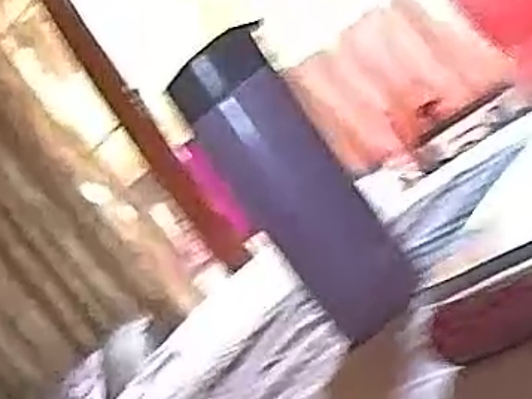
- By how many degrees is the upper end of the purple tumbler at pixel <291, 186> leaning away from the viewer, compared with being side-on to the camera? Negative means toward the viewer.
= -4
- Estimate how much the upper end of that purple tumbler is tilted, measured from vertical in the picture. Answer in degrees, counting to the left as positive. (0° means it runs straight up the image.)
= 36
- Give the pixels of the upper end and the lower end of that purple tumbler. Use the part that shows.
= <197, 52> and <393, 320>
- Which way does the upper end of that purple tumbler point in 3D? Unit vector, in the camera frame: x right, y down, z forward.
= (-0.63, -0.77, -0.05)
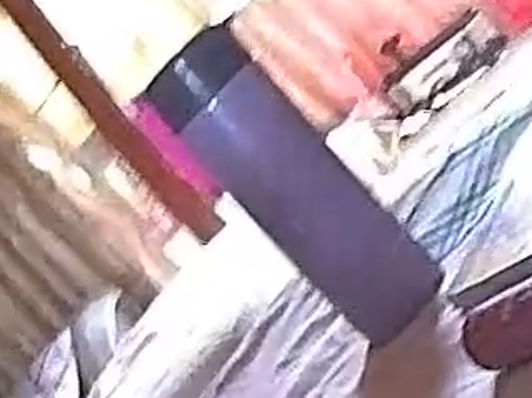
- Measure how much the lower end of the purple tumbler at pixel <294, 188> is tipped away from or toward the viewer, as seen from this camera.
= away by 7 degrees
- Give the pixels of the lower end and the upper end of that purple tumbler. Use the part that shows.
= <416, 321> and <179, 52>
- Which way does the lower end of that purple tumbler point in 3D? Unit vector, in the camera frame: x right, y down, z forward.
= (0.69, 0.72, 0.11)
